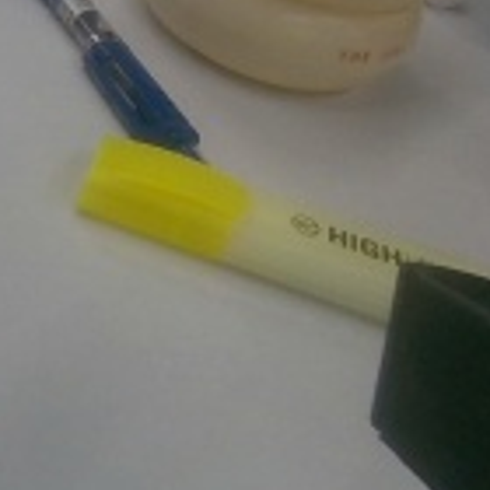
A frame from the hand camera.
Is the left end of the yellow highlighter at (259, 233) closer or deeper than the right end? closer
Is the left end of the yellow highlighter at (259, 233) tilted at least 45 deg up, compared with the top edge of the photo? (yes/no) no
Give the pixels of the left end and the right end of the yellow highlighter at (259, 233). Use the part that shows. (90, 168) and (455, 308)
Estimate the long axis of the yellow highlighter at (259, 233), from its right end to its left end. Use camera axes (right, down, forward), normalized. (-0.90, -0.37, -0.23)
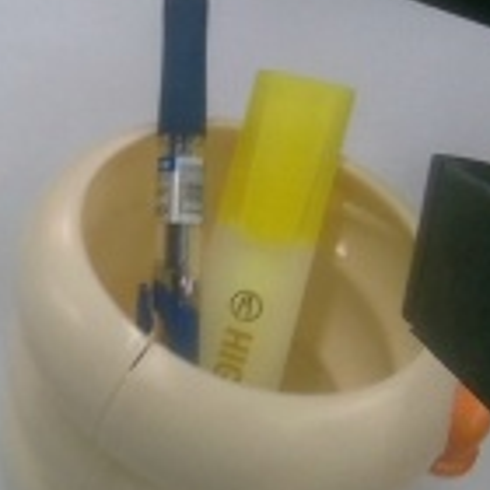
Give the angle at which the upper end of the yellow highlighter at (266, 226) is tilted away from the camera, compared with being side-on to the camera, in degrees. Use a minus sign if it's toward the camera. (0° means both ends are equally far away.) -7
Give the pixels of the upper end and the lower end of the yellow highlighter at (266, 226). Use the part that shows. (301, 75) and (230, 378)
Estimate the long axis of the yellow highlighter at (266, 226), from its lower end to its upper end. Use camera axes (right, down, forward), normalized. (0.23, -0.96, -0.14)
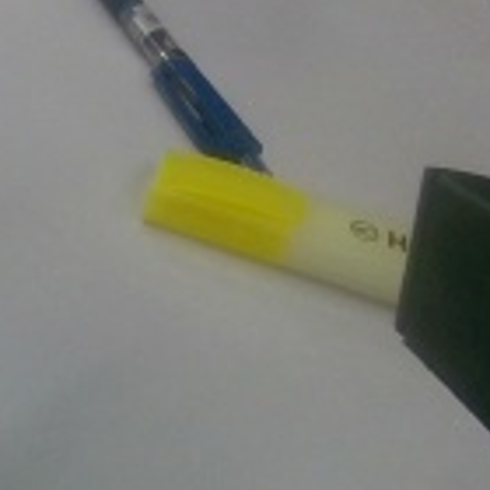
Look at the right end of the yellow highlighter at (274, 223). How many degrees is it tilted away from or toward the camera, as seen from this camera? 8 deg away
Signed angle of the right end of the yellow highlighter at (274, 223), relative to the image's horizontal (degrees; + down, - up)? 19
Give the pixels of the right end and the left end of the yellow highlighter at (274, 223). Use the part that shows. (408, 268) and (154, 182)
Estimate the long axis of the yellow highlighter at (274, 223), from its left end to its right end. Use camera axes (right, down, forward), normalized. (0.94, 0.32, 0.11)
